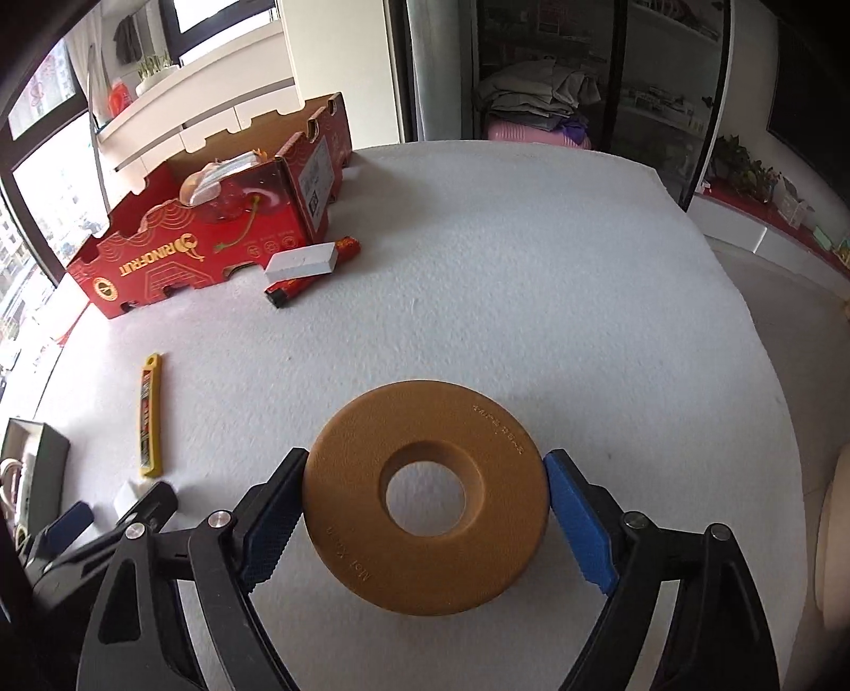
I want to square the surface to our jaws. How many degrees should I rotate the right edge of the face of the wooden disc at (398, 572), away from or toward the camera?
Turn it 3° toward the camera.
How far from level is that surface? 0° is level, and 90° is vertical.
7°.
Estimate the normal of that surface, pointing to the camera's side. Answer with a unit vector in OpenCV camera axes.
x=0.04, y=-0.57, z=-0.82
